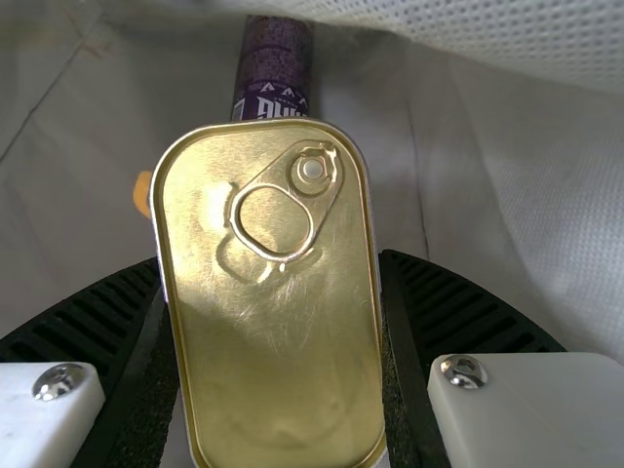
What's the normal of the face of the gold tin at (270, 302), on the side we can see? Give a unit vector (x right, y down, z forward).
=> x=0.06, y=0.03, z=-1.00
